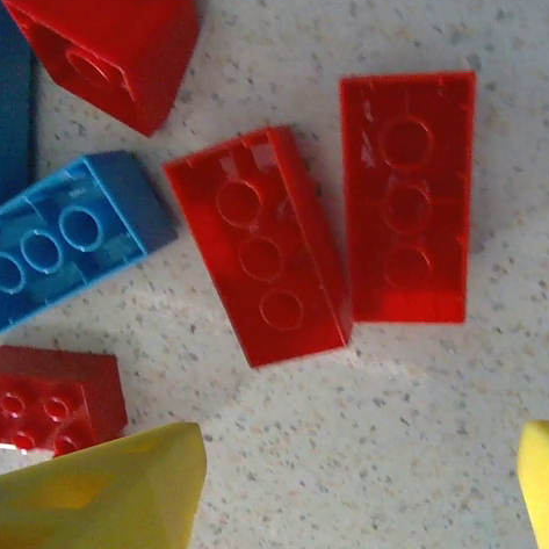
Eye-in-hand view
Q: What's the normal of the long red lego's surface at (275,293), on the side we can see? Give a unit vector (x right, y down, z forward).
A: [-0.20, 0.25, -0.95]
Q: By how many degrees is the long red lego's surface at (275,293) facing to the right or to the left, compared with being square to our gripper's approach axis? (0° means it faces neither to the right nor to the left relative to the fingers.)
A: 2 degrees to the left
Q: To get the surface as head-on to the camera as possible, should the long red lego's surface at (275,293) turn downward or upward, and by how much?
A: turn it 17 degrees upward
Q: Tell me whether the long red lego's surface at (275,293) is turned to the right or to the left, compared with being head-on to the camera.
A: to the left
